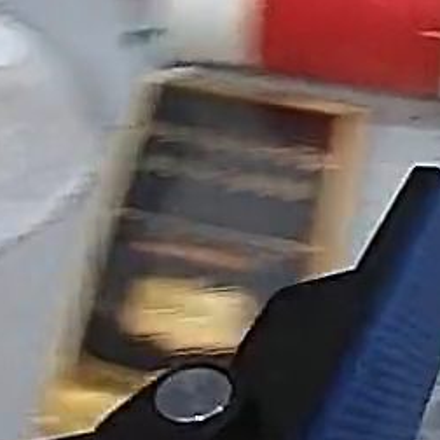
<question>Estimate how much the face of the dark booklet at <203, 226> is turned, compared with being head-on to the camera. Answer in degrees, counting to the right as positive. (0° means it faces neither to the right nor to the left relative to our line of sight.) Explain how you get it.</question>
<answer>Normal (right, down, forward): [-0.12, -0.49, -0.86]
Result: -9</answer>
